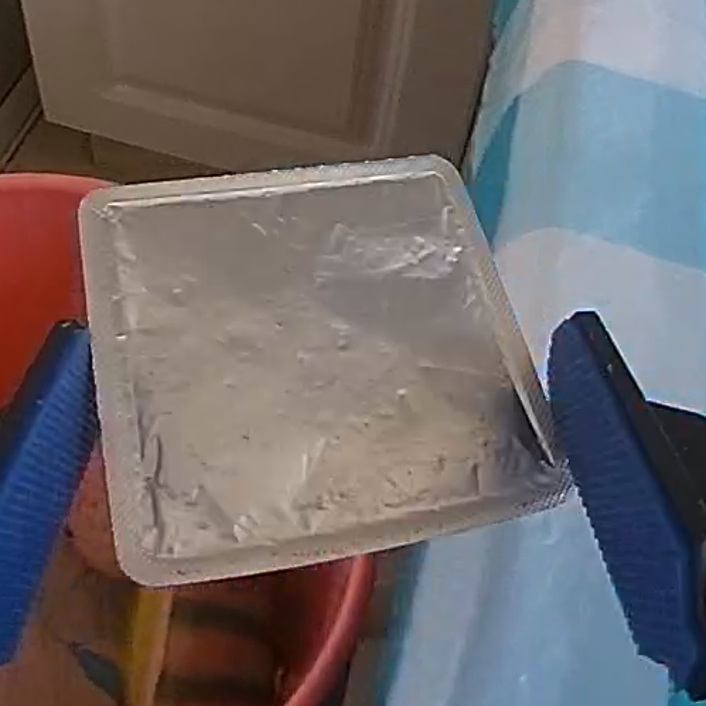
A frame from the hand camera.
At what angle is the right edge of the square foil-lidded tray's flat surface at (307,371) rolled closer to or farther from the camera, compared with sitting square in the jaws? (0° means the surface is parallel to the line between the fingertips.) farther by 6°
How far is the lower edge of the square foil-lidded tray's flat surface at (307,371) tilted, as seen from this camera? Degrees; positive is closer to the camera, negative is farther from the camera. 22
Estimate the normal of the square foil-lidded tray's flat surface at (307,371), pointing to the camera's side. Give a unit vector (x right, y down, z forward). (0.14, -0.39, -0.91)
